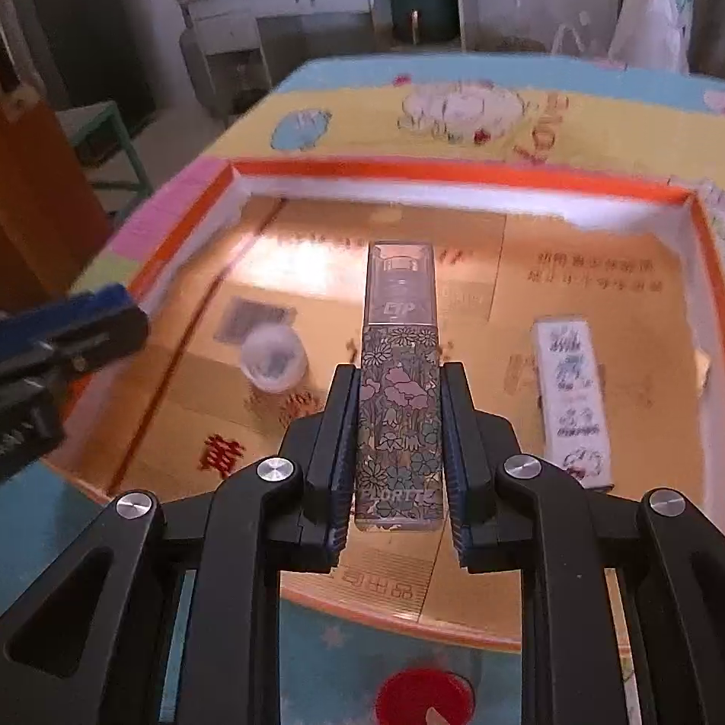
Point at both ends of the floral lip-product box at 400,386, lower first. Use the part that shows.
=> 404,529 and 396,242
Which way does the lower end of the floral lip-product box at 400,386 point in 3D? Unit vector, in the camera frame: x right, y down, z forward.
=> [-0.02, 0.88, -0.48]
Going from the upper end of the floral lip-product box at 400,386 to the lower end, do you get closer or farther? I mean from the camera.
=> closer
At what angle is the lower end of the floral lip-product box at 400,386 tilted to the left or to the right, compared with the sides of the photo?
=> to the right by 1 deg
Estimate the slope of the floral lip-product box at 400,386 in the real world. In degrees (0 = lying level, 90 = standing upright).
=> 5 deg
